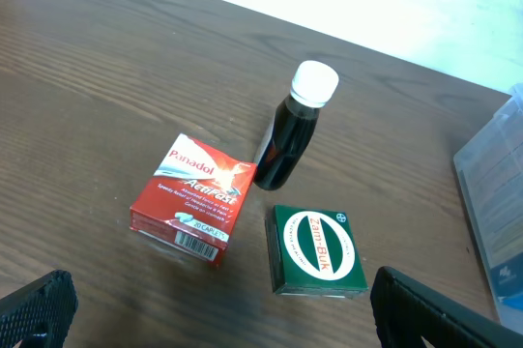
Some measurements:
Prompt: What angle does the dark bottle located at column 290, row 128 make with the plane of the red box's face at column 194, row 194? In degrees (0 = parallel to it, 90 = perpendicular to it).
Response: 80°

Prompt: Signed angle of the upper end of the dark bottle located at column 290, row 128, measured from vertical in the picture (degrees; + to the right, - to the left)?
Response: 25

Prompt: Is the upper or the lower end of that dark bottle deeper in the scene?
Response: lower

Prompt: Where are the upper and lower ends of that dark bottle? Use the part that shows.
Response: column 321, row 62 and column 262, row 188

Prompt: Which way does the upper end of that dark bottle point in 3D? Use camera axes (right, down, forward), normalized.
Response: (0.33, -0.73, -0.59)

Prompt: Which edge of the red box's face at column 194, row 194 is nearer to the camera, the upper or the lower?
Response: lower

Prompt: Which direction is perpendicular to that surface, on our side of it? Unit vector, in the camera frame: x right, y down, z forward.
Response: (0.31, -0.62, -0.72)

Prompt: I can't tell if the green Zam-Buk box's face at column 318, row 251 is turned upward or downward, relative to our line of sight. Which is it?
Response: up

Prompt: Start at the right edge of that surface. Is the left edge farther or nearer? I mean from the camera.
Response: nearer

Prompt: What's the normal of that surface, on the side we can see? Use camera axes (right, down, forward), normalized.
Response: (0.30, -0.61, -0.73)

